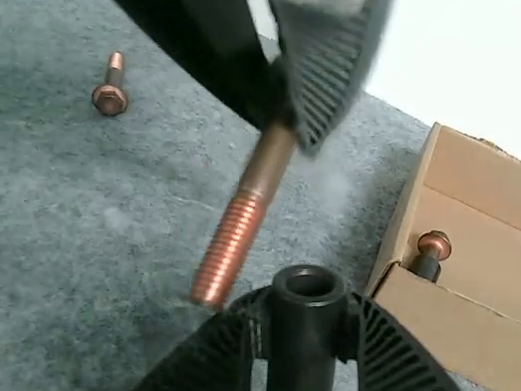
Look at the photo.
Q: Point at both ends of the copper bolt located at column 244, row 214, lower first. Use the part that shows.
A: column 201, row 304 and column 286, row 127
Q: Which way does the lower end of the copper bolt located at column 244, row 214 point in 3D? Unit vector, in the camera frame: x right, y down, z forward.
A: x=-0.40, y=0.86, z=-0.32
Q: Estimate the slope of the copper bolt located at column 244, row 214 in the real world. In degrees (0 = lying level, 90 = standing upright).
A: 31°
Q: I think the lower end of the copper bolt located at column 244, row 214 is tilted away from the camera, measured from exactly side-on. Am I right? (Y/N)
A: N
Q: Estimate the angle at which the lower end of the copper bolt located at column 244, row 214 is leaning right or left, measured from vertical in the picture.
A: 26° left
